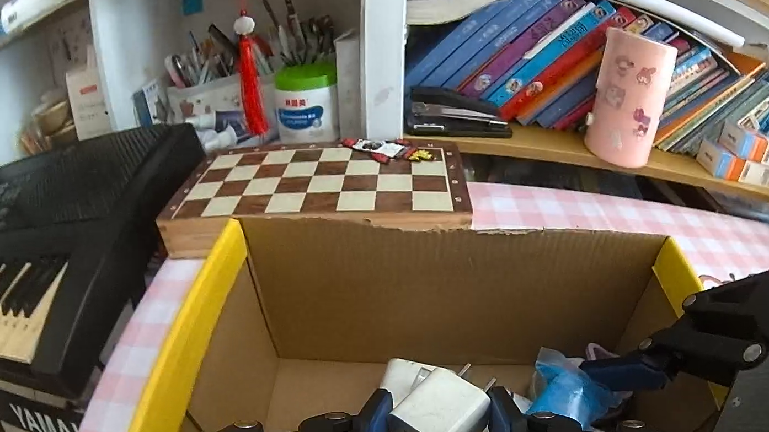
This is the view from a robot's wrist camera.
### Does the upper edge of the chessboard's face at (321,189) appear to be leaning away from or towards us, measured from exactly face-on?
away

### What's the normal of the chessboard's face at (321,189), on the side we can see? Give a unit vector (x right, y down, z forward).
(-0.02, -0.83, -0.56)

